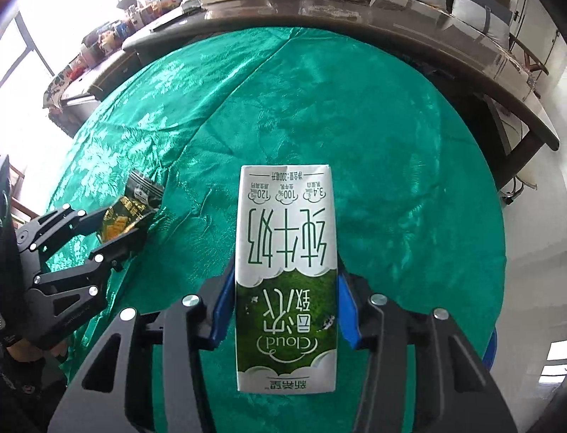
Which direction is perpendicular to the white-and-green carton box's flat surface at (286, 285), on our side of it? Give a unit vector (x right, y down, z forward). [-0.02, -0.30, -0.95]
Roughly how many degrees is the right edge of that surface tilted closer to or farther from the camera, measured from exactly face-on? 0 deg
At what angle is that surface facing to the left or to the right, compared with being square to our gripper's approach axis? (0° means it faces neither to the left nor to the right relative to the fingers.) left by 2 deg
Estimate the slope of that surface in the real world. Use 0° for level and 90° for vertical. 4 deg
